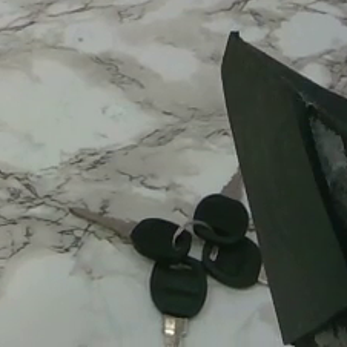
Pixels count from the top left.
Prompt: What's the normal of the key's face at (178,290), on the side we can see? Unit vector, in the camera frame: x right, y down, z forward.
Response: x=-0.05, y=-0.45, z=-0.89

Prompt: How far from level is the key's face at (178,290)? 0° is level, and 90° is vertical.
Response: 9°.

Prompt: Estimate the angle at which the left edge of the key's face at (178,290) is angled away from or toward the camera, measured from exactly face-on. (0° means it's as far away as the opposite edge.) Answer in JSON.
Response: {"direction": "away", "degrees": 2}

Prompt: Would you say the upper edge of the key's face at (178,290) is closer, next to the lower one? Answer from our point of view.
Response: No.

